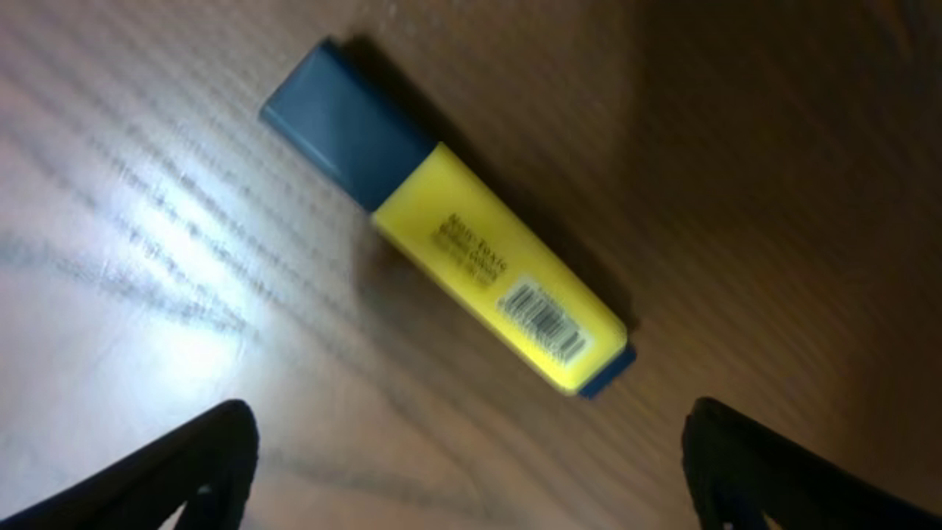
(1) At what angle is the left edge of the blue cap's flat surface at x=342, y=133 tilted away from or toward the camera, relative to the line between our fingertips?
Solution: 8° toward the camera
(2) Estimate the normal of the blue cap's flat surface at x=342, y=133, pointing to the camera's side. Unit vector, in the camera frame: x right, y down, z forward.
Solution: x=0.14, y=0.31, z=-0.94
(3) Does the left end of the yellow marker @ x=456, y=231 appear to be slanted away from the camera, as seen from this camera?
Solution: nope
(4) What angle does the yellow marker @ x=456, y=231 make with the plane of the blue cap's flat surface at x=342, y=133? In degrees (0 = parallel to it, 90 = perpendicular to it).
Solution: 0°
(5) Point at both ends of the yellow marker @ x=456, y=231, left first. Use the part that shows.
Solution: x=290, y=75 and x=614, y=380
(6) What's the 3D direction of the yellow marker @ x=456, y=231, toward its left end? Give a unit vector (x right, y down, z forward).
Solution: x=-0.70, y=-0.64, z=-0.32
